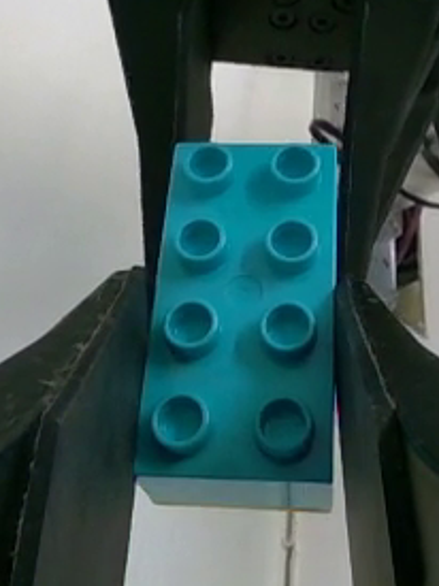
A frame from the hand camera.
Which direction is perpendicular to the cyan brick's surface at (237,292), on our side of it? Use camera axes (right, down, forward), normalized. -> [-0.09, -0.42, -0.90]
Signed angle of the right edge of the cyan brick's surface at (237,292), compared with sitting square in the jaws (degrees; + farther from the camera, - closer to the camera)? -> -2
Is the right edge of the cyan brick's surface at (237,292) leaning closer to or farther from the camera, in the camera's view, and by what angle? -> 5° closer to the camera
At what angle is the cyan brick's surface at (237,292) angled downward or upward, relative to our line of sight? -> 25° upward
